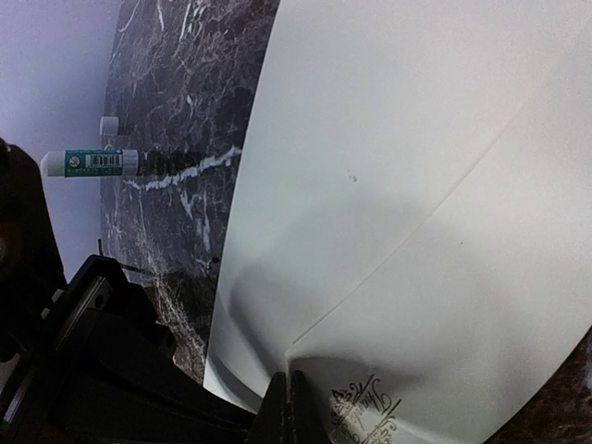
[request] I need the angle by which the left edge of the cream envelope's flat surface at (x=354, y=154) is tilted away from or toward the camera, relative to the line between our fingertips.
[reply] away by 50 degrees
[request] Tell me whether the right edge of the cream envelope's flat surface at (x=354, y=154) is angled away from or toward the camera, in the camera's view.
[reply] toward
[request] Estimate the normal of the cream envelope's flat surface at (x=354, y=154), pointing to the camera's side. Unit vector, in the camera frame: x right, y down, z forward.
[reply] [-0.75, 0.05, -0.66]
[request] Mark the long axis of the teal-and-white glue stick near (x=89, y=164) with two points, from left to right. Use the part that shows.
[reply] (x=40, y=166) and (x=139, y=162)
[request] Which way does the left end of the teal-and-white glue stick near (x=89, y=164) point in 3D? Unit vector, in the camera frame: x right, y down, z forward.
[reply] [-0.76, 0.09, -0.64]
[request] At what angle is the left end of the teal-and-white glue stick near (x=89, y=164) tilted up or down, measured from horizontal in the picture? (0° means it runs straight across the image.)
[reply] down by 3 degrees
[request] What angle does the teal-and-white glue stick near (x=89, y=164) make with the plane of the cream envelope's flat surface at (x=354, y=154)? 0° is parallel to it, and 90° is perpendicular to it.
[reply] 88 degrees
